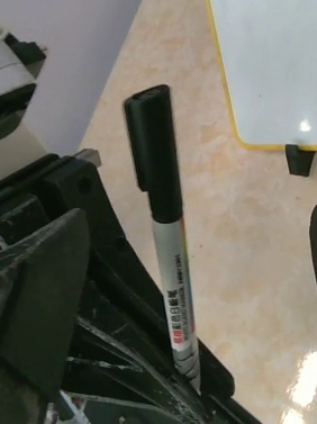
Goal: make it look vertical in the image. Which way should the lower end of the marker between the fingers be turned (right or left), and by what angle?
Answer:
turn it left by 9 deg
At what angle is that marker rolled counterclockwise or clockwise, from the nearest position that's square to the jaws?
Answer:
counterclockwise by 6 deg
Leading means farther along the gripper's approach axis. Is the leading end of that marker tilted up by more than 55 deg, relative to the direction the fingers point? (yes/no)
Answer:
yes
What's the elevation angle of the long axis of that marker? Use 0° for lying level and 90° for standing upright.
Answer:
42 deg
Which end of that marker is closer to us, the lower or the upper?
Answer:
upper
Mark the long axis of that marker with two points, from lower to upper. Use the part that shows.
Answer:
194,391 and 144,87
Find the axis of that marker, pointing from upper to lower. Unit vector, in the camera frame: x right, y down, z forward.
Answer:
[0.14, 0.80, 0.59]
